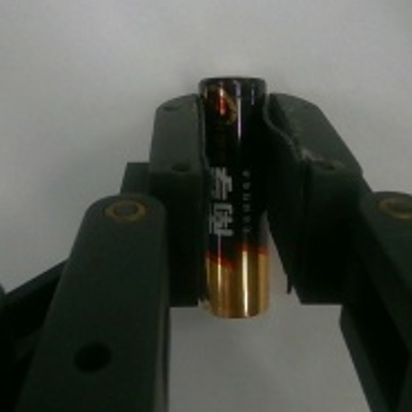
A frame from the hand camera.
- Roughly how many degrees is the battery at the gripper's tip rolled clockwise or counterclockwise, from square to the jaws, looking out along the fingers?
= 3° counterclockwise
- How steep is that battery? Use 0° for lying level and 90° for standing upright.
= 2°
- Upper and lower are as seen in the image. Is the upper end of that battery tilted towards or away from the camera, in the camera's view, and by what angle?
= 7° towards
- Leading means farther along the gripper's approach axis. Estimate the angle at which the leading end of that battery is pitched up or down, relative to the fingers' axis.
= 73° up
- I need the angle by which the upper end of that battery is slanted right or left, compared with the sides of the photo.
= 3° left
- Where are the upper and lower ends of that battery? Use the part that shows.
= <231, 77> and <242, 317>
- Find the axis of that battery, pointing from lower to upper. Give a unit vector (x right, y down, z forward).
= (-0.05, -0.99, -0.13)
